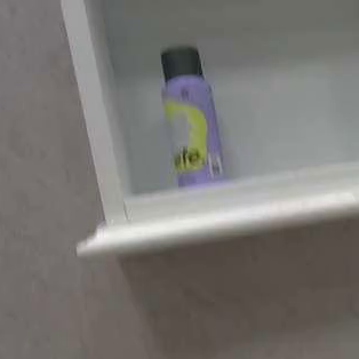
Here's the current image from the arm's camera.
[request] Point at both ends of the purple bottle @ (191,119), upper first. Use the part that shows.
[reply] (178,47) and (203,184)
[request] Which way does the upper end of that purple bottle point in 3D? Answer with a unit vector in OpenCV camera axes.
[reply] x=-0.16, y=-0.97, z=0.17
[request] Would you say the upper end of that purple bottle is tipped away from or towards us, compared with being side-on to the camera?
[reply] Away.
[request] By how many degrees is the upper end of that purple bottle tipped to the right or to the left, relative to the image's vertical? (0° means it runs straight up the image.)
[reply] 10° left.
